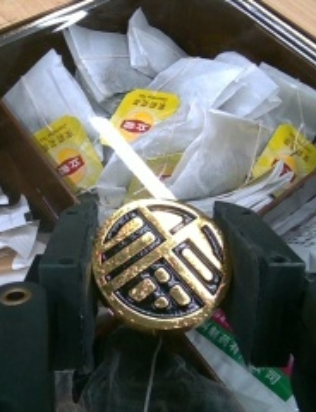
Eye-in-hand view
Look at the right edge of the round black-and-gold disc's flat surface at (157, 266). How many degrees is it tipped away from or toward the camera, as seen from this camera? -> 2 degrees away from the camera
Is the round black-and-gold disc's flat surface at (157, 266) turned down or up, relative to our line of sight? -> up
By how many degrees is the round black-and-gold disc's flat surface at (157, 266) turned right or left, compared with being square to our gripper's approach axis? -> 4 degrees left
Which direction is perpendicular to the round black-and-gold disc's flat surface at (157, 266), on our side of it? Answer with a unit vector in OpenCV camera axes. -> x=0.03, y=-0.42, z=-0.91
